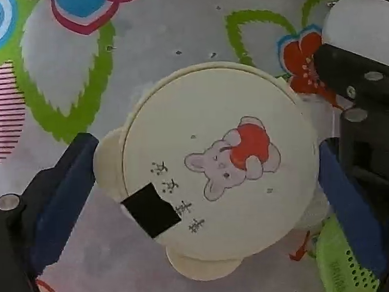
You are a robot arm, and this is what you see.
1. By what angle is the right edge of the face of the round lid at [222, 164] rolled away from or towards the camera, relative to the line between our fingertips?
3 deg away from the camera
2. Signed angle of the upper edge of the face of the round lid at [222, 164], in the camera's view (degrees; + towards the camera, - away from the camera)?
4
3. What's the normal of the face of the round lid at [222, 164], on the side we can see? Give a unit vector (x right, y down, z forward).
[0.03, 0.01, -1.00]
